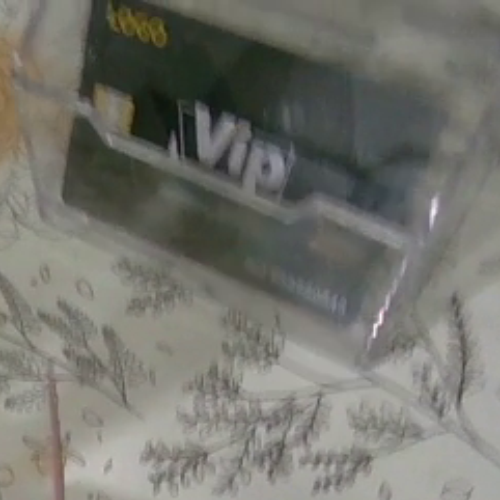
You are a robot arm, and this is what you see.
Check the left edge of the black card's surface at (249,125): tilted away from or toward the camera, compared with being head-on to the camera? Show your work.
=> Normal (right, down, forward): x=-0.38, y=0.35, z=-0.86
Result: Away from the camera
